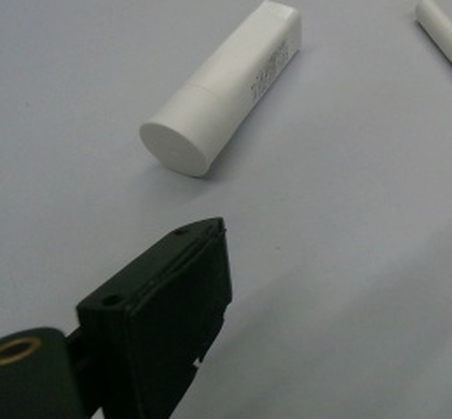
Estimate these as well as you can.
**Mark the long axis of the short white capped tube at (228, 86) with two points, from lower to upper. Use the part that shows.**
(164, 165) and (293, 6)

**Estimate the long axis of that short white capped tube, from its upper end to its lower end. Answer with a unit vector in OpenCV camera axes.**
(-0.46, 0.78, -0.42)

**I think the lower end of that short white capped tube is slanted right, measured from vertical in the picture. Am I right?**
No

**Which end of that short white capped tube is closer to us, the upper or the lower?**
Lower

